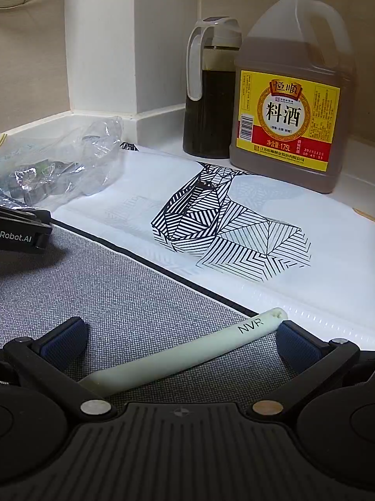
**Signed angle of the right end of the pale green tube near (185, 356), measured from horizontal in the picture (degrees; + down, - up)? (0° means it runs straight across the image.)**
-20

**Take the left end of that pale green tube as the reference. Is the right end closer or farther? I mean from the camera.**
Farther

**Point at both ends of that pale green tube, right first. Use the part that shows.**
(286, 314) and (81, 389)

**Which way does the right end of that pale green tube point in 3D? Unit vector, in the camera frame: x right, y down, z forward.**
[0.91, -0.24, 0.34]

